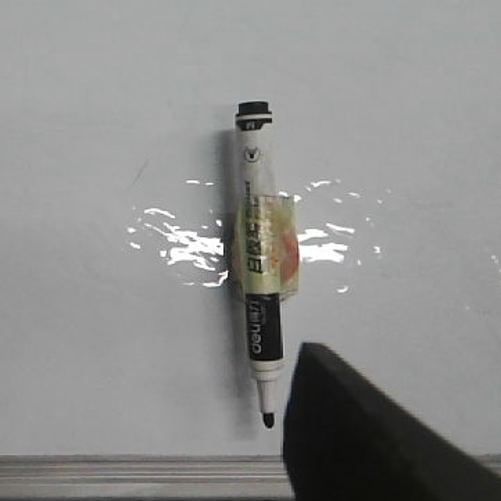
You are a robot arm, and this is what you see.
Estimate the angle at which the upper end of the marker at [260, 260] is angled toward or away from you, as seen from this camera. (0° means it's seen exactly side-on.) Toward by 4°
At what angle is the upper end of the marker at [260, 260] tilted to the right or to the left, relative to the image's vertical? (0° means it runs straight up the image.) Left by 3°
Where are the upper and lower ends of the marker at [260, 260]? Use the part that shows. [252, 101] and [269, 428]
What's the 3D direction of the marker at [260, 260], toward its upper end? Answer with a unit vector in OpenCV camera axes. x=-0.04, y=-1.00, z=-0.06
